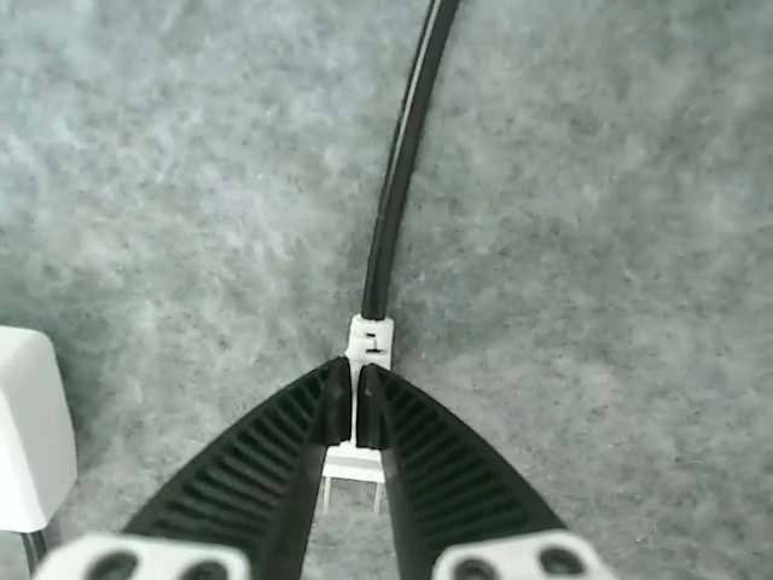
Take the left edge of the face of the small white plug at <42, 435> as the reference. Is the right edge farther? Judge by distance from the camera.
Yes
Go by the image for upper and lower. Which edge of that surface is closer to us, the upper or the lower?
Upper
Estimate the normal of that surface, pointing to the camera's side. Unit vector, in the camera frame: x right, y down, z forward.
[0.99, 0.12, 0.03]
